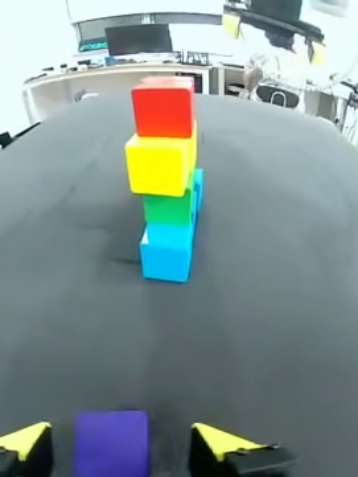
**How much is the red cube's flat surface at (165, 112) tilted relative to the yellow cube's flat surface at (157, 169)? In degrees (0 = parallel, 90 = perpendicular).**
2°

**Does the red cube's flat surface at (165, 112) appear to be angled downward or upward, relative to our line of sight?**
down

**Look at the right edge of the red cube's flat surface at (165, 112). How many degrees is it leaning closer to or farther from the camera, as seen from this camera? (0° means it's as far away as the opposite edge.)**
closer by 4°

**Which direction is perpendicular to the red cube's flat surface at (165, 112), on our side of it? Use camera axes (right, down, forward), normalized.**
[-0.05, 0.57, -0.82]

